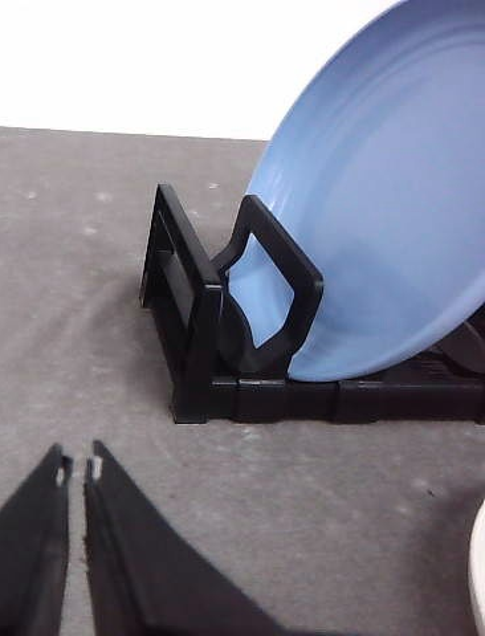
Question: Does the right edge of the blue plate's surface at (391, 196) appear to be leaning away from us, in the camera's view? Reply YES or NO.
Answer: NO

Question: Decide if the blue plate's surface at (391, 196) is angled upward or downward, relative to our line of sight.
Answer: Upward.

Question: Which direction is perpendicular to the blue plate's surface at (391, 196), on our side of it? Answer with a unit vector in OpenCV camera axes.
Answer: (-0.83, -0.30, -0.48)

